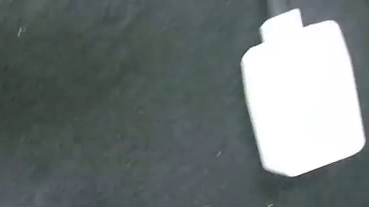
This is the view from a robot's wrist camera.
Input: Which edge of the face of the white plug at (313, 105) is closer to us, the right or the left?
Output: Left.
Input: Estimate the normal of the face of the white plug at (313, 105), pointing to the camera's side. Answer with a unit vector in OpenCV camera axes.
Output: (0.29, 0.06, -0.96)
